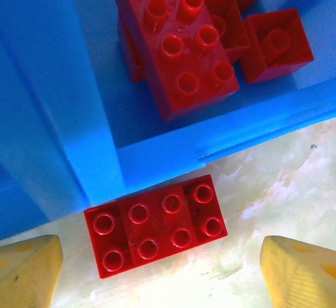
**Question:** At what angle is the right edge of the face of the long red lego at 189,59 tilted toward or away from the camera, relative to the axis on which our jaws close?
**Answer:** Away from the camera by 10 degrees.

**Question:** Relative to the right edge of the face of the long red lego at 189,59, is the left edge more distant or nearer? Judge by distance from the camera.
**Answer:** Nearer.

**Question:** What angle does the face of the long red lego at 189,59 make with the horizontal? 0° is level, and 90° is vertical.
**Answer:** 3 degrees.

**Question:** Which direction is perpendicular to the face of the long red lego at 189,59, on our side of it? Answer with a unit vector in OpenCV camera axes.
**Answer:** x=0.20, y=-0.07, z=-0.98

